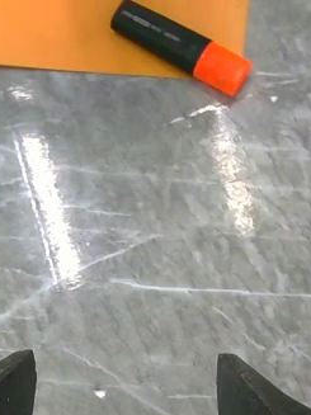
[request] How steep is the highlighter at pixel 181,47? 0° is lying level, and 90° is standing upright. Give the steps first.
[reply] Ends: right 245,79; left 113,14
Axis, left to right (right, down, forward): x=0.85, y=0.47, z=-0.22
Up: x=-0.09, y=-0.22, z=-0.97
Result: 2 degrees
